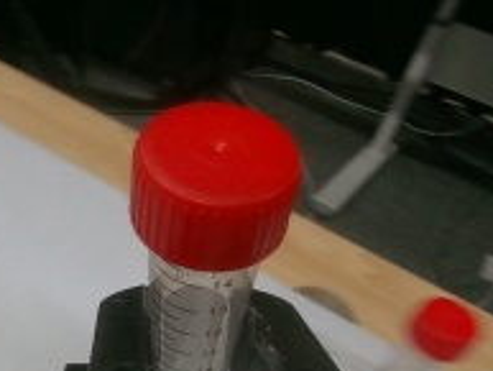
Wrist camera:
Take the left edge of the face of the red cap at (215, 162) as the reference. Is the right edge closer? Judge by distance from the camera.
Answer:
no
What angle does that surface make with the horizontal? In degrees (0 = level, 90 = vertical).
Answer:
9 deg
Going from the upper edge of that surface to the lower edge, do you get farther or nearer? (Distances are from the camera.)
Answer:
nearer
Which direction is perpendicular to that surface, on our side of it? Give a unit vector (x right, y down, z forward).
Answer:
[0.19, -0.70, -0.69]
